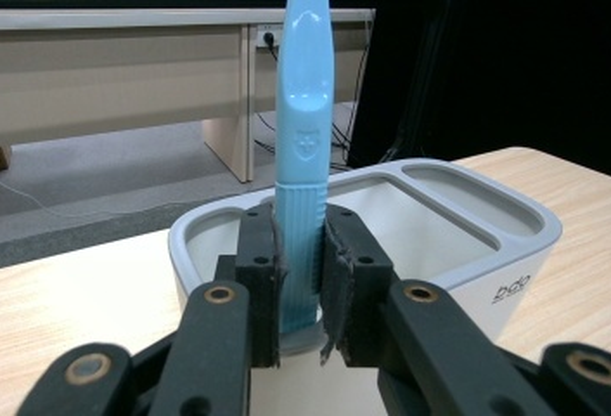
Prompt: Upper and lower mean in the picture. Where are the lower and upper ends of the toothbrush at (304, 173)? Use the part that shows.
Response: (299, 333) and (309, 0)

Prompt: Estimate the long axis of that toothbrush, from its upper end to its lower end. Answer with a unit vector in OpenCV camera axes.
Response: x=-0.03, y=0.96, z=0.28

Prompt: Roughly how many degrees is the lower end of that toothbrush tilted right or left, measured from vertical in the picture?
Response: 2 degrees left

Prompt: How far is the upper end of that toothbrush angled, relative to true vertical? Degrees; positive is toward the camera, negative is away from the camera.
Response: -15

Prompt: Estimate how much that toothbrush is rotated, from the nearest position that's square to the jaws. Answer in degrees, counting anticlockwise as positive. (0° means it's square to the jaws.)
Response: 0

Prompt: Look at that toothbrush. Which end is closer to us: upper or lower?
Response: Upper

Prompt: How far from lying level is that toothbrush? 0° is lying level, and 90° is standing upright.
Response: 75 degrees

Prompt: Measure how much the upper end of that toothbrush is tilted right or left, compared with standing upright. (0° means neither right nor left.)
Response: 3 degrees left

